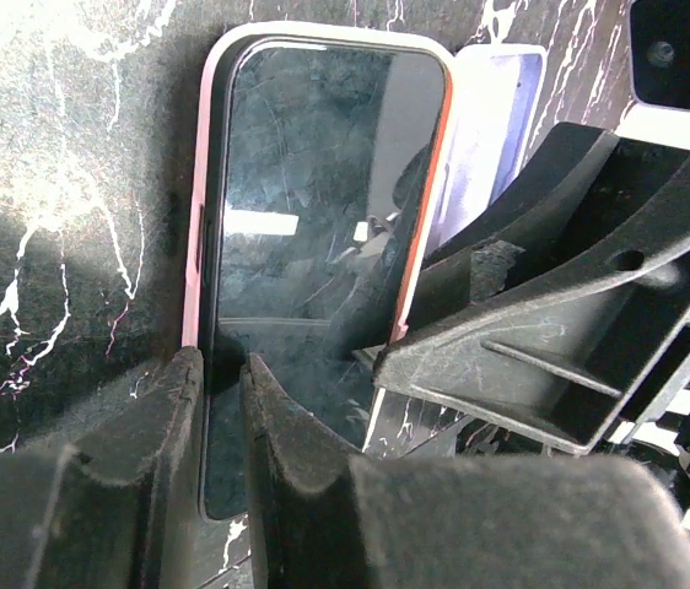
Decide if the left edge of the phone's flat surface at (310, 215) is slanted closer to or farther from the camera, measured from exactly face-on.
closer to the camera
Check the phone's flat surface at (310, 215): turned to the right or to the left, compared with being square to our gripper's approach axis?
to the right
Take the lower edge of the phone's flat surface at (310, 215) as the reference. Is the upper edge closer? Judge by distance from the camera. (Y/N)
Y
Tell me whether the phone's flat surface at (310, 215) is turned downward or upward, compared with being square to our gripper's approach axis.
upward
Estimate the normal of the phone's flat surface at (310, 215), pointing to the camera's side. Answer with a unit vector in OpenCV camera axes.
x=0.60, y=0.43, z=-0.68
